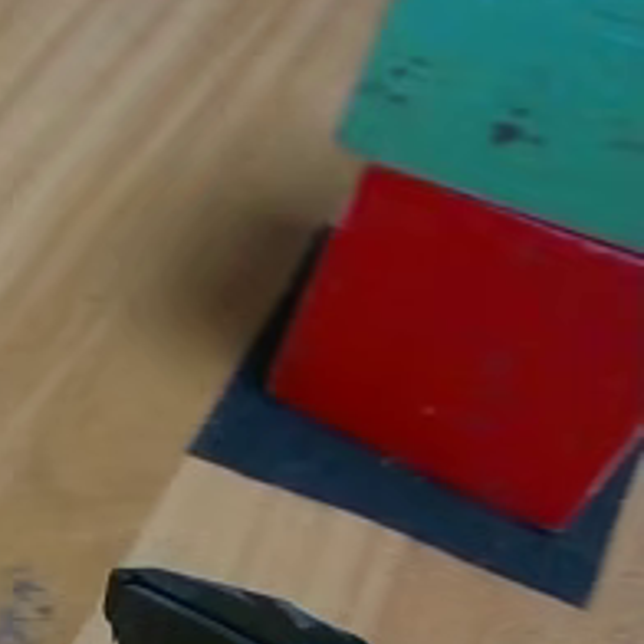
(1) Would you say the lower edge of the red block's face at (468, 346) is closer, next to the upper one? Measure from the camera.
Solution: Nope.
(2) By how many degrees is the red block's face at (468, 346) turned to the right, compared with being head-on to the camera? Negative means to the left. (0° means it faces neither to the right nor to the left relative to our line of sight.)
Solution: -21
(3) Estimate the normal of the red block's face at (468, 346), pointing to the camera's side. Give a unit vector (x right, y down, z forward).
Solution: [-0.37, 0.51, -0.78]
